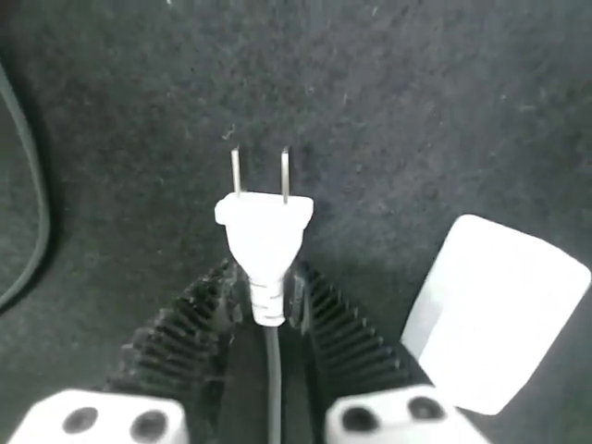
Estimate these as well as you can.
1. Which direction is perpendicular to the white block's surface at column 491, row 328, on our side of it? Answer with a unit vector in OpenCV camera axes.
x=-0.07, y=0.26, z=-0.96
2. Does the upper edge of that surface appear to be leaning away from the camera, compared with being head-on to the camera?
no
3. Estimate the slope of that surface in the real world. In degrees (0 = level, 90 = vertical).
4°
